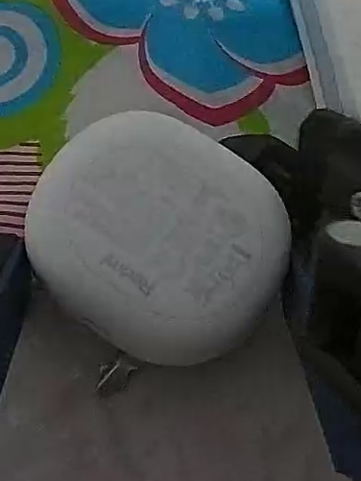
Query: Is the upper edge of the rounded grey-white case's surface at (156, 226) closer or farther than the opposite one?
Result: Farther.
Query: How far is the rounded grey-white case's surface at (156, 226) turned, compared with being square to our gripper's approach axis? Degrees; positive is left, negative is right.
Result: 0
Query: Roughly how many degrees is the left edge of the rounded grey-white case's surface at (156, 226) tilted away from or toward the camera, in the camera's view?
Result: Toward by 1°.
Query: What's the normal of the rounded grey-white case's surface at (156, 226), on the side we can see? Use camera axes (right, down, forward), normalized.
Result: x=0.06, y=-0.21, z=-0.98
